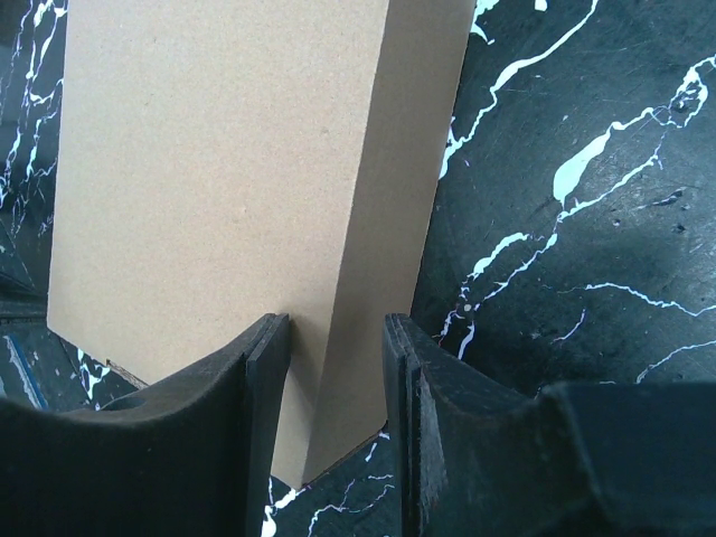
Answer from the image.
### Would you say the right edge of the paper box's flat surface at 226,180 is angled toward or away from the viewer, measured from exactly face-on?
toward

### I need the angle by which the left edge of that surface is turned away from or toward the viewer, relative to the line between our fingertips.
32 degrees away

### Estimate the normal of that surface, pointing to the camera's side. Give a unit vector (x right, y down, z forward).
[-0.51, 0.05, -0.86]

